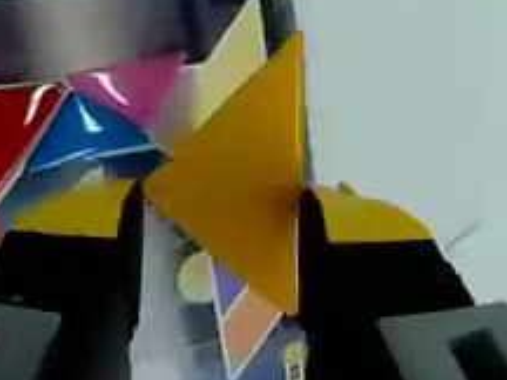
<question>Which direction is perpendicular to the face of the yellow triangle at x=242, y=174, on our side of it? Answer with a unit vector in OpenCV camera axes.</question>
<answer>(0.12, 0.29, -0.95)</answer>
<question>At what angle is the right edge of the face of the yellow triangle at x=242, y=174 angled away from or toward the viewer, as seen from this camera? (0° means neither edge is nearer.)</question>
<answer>away by 6 deg</answer>
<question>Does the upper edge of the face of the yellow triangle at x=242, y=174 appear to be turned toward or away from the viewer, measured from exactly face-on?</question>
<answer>toward</answer>
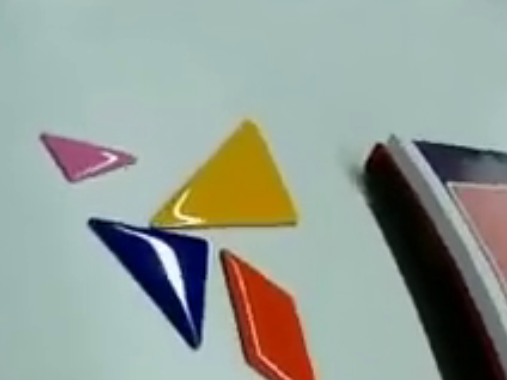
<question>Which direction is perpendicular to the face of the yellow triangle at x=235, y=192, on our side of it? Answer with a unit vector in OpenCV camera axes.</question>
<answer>(0.30, -0.67, -0.68)</answer>
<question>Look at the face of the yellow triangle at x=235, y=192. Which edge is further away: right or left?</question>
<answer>right</answer>
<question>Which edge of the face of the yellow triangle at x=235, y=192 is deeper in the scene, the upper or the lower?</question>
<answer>upper</answer>
